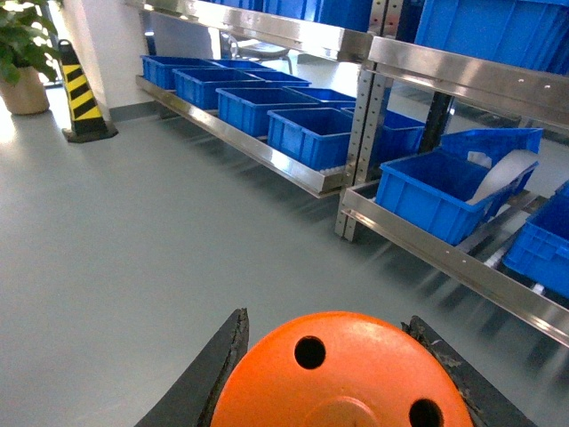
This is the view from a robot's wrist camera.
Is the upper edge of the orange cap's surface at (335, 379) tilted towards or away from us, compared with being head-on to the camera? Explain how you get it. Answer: Normal (right, down, forward): x=-0.05, y=-0.63, z=-0.78
Result: away
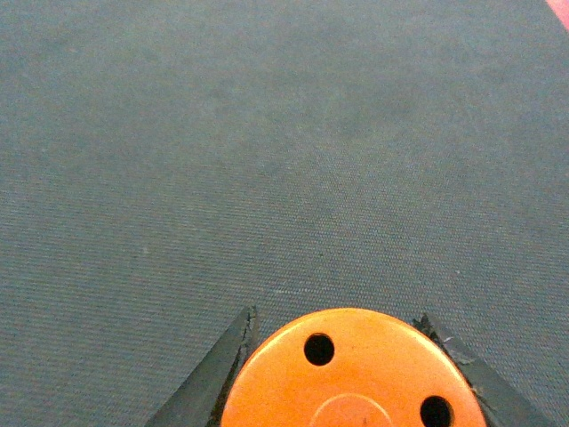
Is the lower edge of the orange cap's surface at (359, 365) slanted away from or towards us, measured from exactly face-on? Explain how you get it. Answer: Normal (right, down, forward): x=-0.06, y=-0.53, z=-0.85
Result: towards
